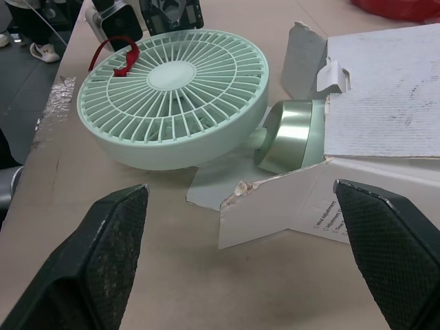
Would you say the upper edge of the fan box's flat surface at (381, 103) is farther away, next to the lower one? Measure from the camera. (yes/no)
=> yes
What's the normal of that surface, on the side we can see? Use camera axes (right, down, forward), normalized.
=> x=-0.26, y=-0.69, z=-0.68
